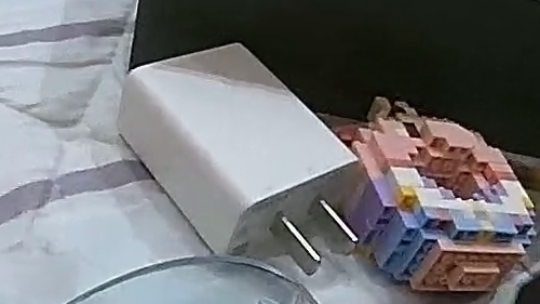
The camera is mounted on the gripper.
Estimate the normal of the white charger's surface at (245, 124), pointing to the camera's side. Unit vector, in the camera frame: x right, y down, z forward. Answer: [0.27, -0.69, -0.67]
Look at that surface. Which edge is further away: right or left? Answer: Right.
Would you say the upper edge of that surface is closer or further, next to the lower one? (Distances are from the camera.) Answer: Further.
